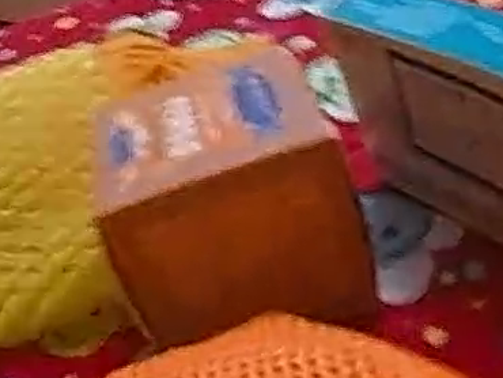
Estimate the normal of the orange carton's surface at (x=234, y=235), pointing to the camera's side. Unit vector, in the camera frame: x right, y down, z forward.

x=0.15, y=0.48, z=-0.86

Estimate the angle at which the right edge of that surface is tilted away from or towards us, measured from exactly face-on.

9° away

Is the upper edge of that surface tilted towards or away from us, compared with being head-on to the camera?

Towards

